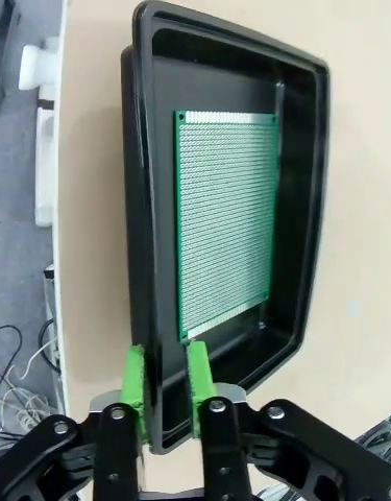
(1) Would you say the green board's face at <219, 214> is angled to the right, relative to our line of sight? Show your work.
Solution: Normal (right, down, forward): x=0.69, y=0.24, z=-0.69
Result: yes
